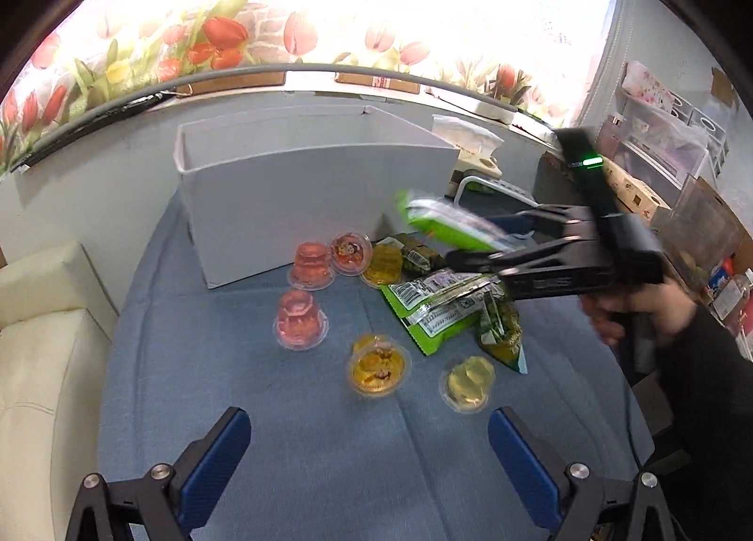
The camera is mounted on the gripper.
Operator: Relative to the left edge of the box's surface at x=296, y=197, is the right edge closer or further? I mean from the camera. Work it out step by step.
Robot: Normal (right, down, forward): [0.54, 0.62, -0.57]
Result: Further.
